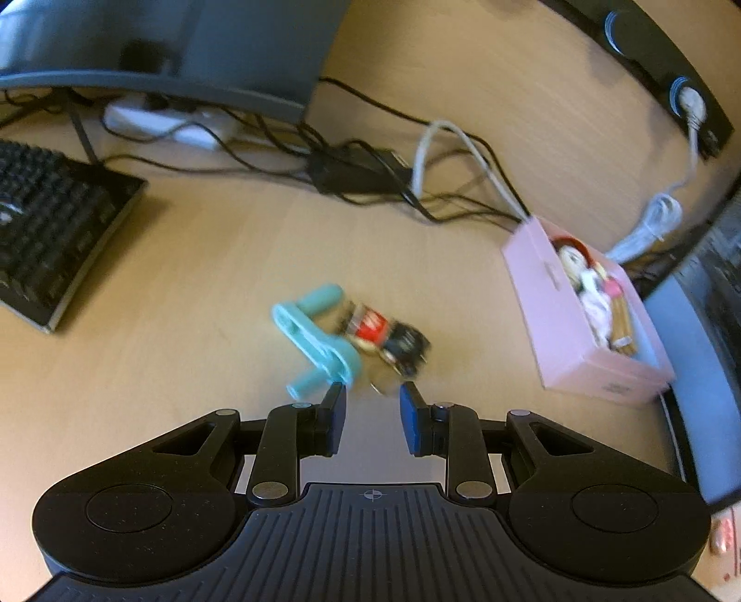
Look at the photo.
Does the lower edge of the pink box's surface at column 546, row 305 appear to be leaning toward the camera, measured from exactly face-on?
Yep.

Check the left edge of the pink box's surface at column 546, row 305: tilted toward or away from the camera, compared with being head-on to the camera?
Away from the camera.

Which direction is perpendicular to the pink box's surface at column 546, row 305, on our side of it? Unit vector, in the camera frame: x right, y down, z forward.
x=-0.94, y=-0.26, z=-0.24

